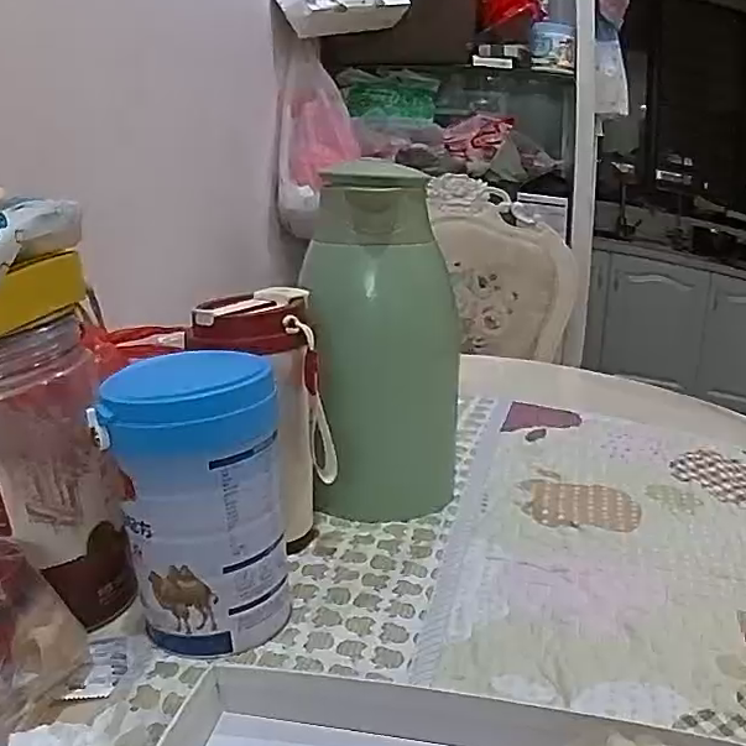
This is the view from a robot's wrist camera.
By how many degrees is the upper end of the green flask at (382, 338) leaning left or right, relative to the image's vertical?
6° left
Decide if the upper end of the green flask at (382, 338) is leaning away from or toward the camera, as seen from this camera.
toward the camera
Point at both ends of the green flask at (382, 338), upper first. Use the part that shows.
(362, 160) and (398, 519)
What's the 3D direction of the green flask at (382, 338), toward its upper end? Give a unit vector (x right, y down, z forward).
x=-0.08, y=-0.98, z=-0.19
